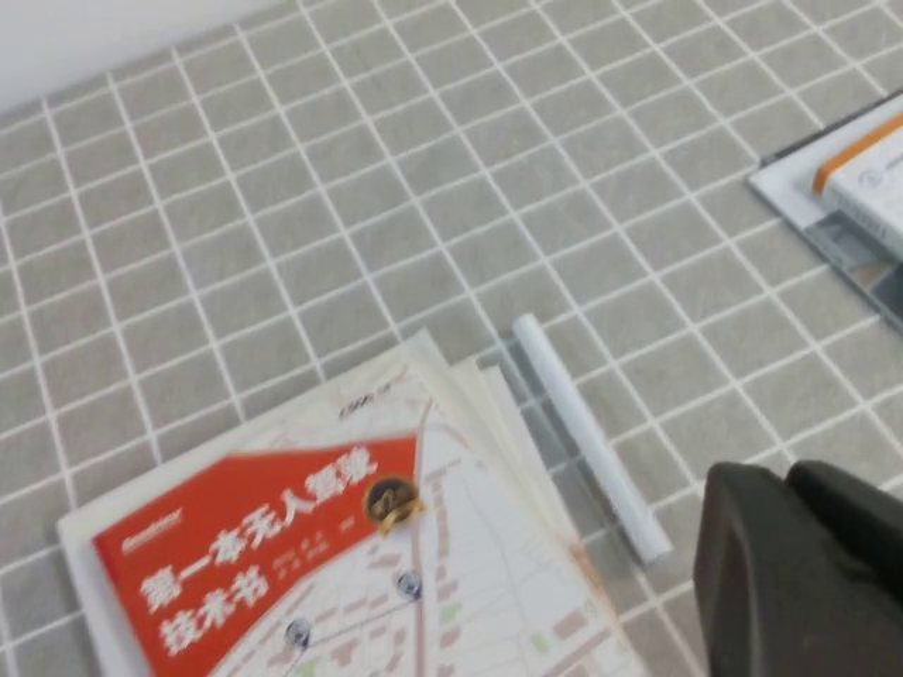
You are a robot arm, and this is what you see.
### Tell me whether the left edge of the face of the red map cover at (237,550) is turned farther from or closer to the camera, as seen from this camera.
Farther.

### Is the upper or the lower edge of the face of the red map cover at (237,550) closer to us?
Lower.

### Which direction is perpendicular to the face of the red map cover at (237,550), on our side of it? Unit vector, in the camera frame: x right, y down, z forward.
[-0.12, -0.48, -0.87]

